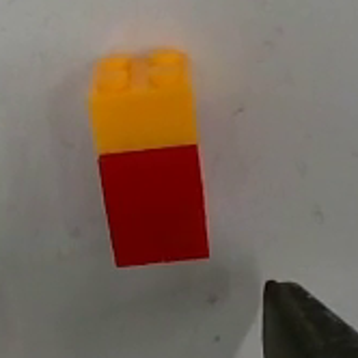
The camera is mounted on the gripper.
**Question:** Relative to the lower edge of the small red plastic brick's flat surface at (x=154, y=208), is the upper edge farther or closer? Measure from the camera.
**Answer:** Closer.

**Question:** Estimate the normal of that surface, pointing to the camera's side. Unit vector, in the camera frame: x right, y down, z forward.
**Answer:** x=0.03, y=0.45, z=-0.89

